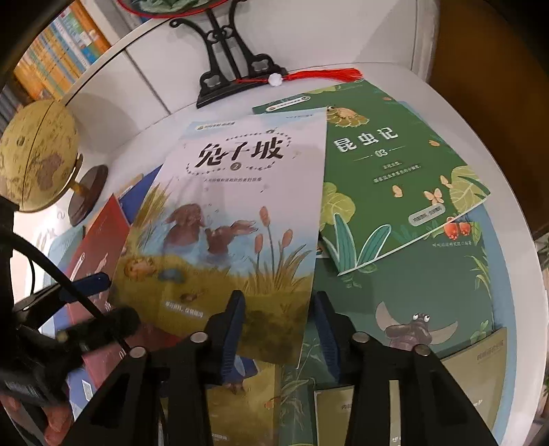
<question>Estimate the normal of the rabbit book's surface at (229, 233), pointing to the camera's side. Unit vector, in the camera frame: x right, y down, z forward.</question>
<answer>[-0.17, -0.49, -0.86]</answer>
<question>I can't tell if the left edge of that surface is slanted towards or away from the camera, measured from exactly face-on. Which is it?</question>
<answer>Away</answer>
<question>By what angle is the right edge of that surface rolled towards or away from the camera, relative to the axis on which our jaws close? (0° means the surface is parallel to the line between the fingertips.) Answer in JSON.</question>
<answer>{"direction": "towards", "degrees": 9}</answer>
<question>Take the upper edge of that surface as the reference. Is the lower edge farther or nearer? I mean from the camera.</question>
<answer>Nearer</answer>
